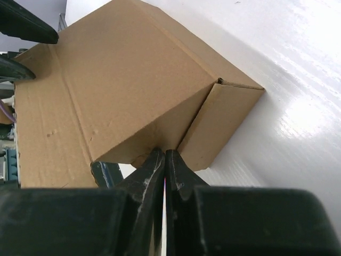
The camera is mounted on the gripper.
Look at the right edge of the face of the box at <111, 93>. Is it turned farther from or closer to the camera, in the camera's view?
Closer.

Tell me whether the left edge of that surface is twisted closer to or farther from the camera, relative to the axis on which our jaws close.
Farther.

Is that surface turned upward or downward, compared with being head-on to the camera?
Up.

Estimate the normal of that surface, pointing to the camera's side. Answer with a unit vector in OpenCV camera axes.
[-0.32, -0.46, -0.83]

